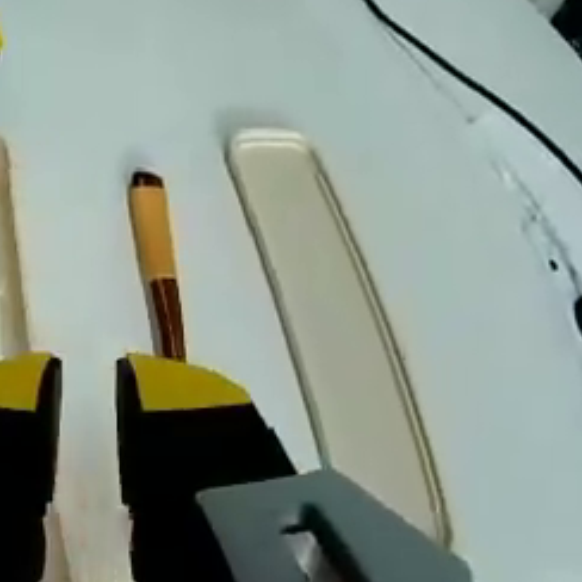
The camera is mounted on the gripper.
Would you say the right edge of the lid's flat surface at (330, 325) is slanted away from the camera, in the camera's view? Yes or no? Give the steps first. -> Normal (right, down, forward): [0.46, -0.42, -0.78]
Result: Yes.
